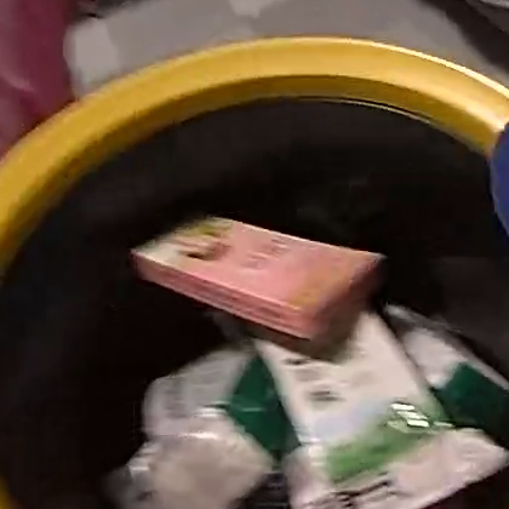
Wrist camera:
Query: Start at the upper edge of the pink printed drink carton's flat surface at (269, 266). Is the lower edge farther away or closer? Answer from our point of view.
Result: Closer.
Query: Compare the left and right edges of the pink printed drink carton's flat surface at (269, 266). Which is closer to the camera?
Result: The right edge.
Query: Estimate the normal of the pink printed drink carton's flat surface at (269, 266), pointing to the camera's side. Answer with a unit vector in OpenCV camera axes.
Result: [-0.14, -0.73, -0.67]
